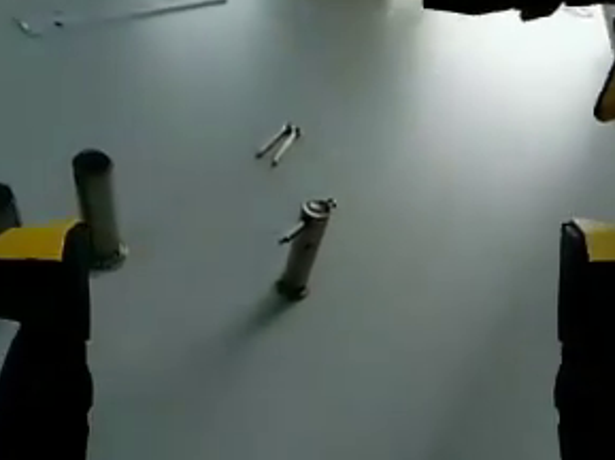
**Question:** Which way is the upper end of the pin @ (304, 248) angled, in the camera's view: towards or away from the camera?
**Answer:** towards

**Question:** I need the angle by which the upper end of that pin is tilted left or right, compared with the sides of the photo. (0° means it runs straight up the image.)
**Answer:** right by 19°

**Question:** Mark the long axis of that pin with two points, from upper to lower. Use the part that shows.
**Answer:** (321, 196) and (286, 300)

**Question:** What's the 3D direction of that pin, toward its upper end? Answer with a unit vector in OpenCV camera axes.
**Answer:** [0.22, -0.69, -0.69]

